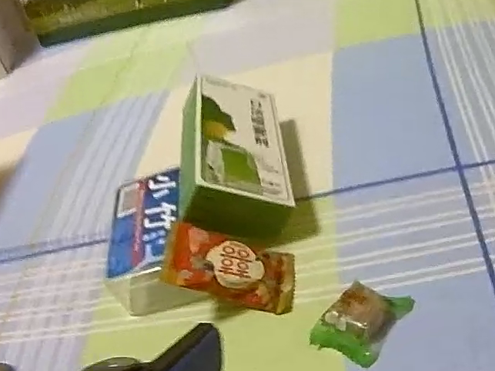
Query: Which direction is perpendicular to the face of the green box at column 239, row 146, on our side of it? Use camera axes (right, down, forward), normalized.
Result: [0.33, -0.73, -0.60]
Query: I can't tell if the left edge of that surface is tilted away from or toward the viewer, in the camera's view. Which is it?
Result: Toward
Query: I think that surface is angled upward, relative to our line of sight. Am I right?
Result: Yes
